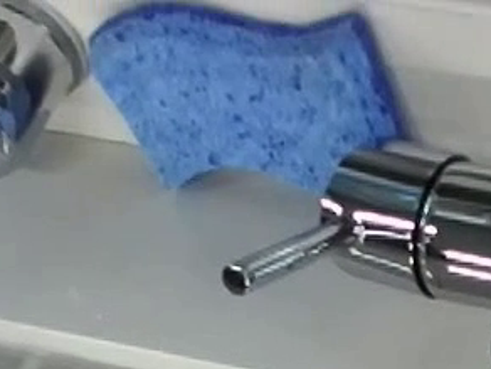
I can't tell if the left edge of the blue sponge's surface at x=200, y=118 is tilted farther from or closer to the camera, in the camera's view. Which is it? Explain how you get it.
Normal (right, down, forward): [-0.30, 0.69, -0.66]
Result: Farther
